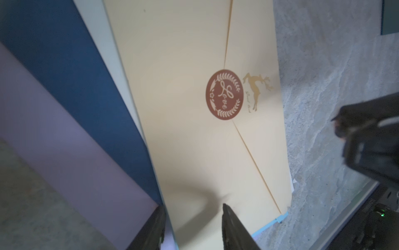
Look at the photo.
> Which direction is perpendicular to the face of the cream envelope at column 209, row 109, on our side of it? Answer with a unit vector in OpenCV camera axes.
x=0.43, y=0.10, z=-0.90
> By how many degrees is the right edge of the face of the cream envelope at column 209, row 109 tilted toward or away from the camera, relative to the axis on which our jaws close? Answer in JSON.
{"direction": "away", "degrees": 23}
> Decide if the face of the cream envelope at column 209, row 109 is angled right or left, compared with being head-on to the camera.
right
